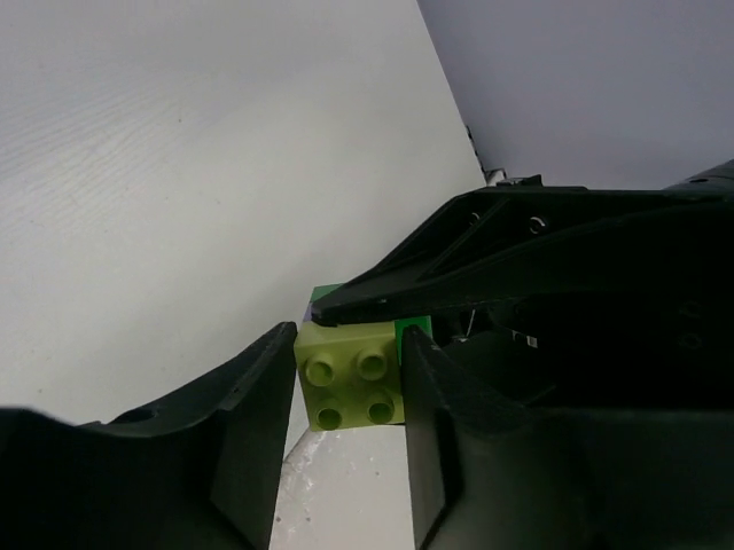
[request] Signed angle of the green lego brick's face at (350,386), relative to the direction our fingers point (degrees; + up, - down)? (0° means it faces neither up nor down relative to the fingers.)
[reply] 36
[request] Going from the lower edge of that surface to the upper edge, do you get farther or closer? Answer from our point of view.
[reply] Closer.
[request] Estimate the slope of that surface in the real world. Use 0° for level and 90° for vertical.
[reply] 47 degrees.
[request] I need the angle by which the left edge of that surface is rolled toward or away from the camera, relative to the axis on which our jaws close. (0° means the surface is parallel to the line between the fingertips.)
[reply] Toward the camera by 1 degree.
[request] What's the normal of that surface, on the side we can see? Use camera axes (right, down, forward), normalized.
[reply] [0.03, 0.24, -0.97]
